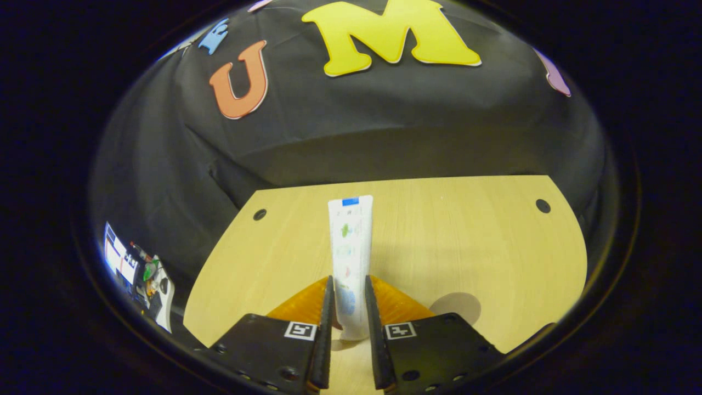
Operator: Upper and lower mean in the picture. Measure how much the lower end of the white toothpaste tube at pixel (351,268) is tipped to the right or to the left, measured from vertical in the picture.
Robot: To the left by 1 degree
